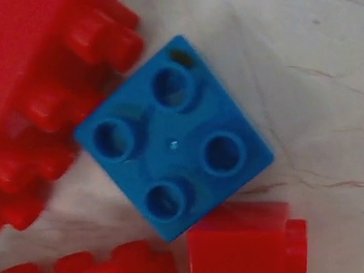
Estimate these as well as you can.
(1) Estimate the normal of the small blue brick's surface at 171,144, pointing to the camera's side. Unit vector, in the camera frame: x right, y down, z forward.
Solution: x=-0.22, y=0.01, z=-0.98
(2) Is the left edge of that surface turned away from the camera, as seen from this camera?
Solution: Yes.
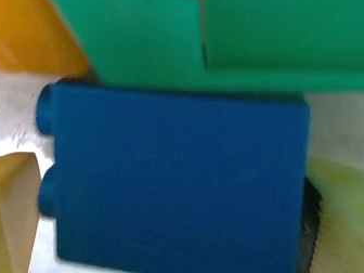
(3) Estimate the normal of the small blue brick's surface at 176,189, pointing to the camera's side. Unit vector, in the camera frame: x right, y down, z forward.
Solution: x=-0.09, y=0.39, z=-0.92
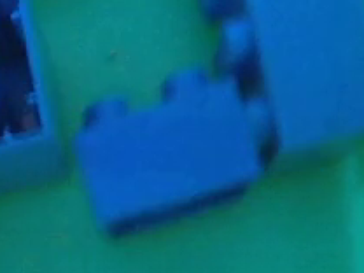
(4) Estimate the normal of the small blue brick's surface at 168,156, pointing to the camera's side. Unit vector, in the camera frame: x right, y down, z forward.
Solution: x=0.05, y=-0.18, z=-0.98
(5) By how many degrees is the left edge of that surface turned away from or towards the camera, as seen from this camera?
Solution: 2 deg towards the camera.
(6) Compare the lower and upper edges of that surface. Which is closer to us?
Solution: The lower edge.
